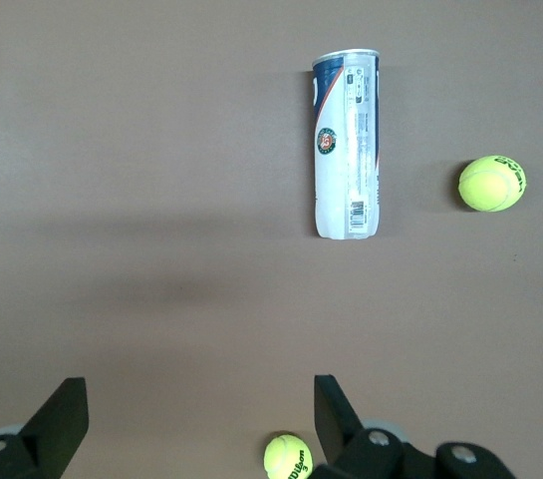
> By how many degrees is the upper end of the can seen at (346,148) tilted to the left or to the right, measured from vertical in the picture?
1 deg left
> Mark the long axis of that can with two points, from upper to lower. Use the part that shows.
(345,50) and (348,238)
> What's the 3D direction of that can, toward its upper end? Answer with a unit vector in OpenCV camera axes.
x=-0.04, y=-0.99, z=-0.17
